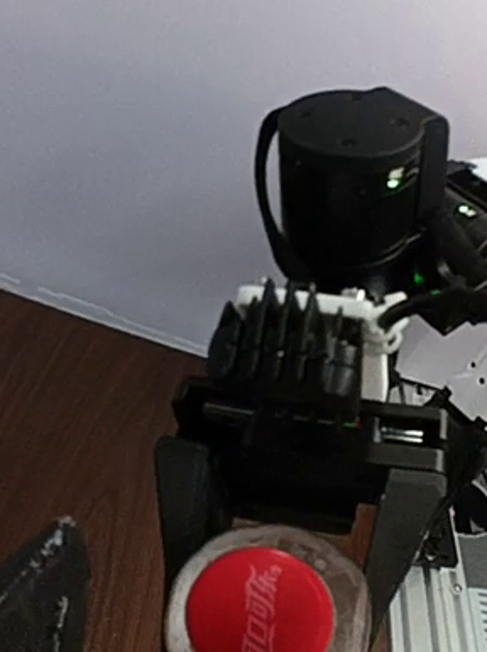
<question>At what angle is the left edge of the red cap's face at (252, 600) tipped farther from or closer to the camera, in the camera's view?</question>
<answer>12 deg farther from the camera</answer>
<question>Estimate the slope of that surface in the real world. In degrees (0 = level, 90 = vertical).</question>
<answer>39 deg</answer>
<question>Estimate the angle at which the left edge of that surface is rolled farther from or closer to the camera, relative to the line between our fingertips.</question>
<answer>8 deg farther from the camera</answer>
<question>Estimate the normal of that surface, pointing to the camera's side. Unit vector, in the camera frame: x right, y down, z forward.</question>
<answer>(-0.21, -0.44, -0.87)</answer>
